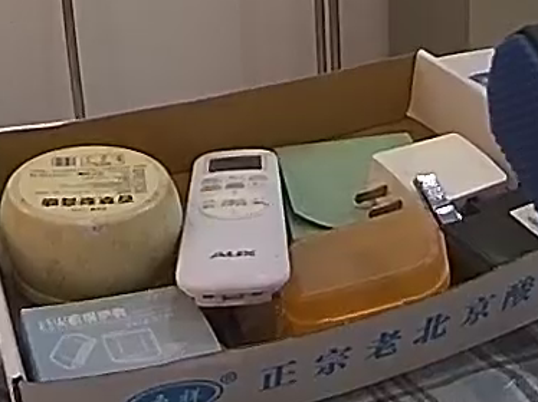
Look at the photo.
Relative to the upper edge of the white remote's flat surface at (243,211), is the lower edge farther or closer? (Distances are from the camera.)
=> Closer
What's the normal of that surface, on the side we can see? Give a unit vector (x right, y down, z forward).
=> (-0.03, -0.92, -0.39)
